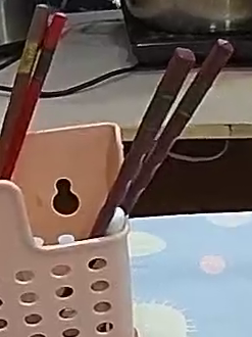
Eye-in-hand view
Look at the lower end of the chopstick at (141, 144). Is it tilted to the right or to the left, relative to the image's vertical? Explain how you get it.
Ends: lower (94, 240); upper (188, 49)
Result: Left.
